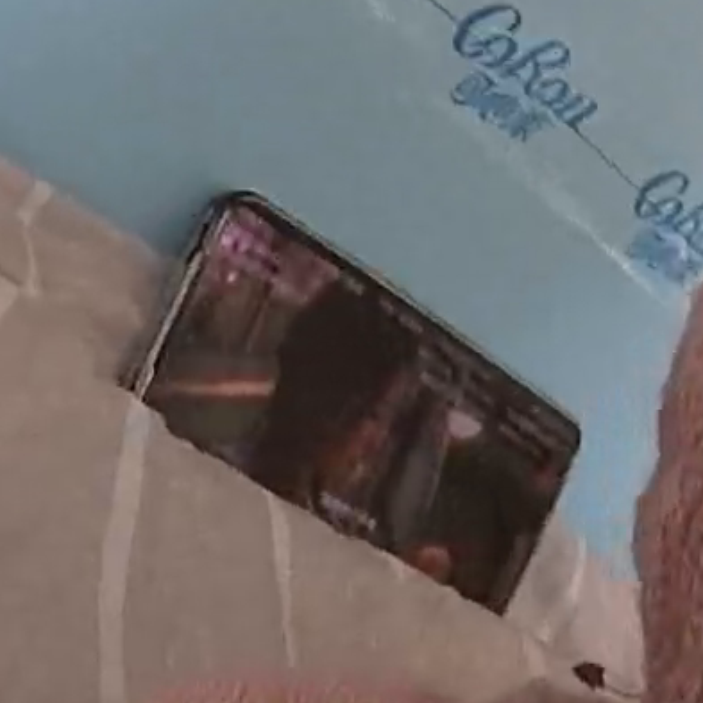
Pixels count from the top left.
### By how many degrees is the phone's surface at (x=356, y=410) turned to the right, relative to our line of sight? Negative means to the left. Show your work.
Normal (right, down, forward): x=0.63, y=0.08, z=-0.77
Result: 40

